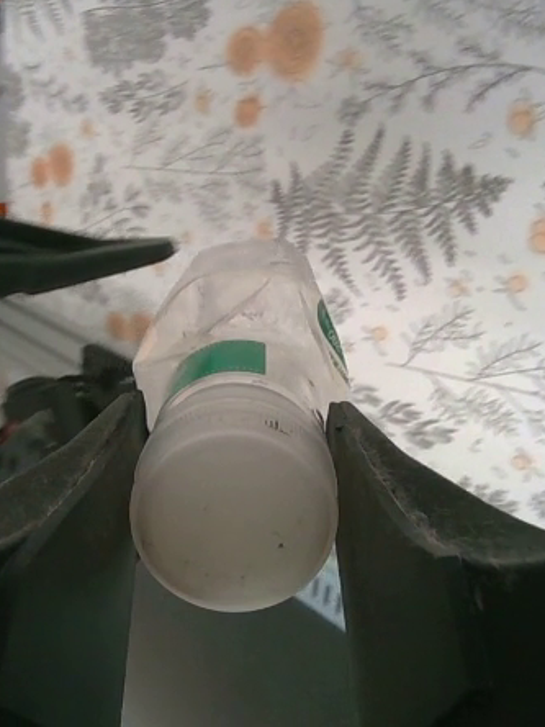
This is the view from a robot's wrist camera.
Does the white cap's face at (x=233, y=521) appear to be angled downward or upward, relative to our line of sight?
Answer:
Downward
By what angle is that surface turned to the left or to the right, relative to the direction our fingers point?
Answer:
To the left by 1°
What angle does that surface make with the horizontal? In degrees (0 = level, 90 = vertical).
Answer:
42°
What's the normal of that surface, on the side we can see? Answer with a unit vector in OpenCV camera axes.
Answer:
x=0.02, y=0.25, z=-0.97
